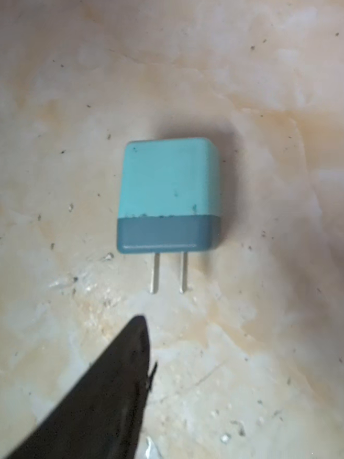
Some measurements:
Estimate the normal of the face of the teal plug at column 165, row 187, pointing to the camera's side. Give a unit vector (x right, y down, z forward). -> [-0.32, -0.09, -0.94]
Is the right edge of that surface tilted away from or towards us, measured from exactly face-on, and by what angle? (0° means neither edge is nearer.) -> 20 degrees towards us
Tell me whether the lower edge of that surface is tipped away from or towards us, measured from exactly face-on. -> towards us
